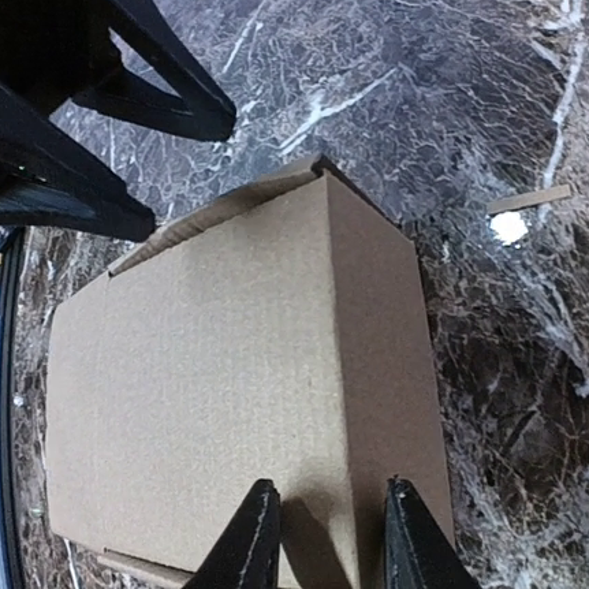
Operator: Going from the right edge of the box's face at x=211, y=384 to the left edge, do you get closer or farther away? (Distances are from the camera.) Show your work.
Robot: Normal (right, down, forward): [-0.61, -0.26, -0.74]
Result: Farther away
